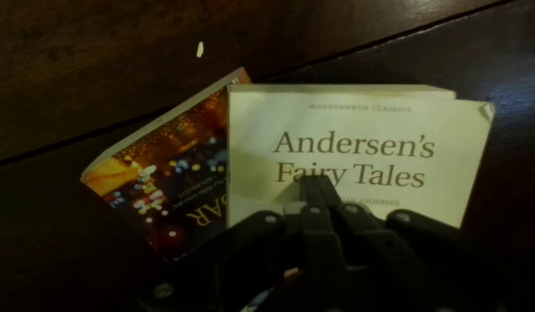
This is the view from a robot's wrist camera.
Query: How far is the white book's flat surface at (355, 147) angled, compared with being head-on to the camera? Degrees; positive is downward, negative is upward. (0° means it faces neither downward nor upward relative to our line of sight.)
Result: 20
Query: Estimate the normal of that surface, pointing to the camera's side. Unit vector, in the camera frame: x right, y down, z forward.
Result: [0.02, 0.35, -0.94]
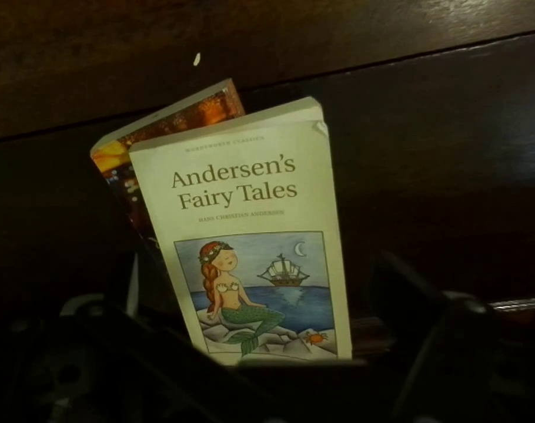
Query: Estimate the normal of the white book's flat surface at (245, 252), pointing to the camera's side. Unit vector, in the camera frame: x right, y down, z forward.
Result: [-0.02, 0.48, -0.88]
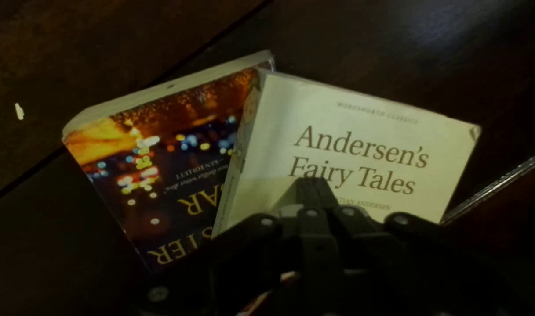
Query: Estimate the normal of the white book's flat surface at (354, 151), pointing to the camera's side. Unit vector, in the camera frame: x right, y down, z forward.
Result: [0.16, 0.35, -0.93]
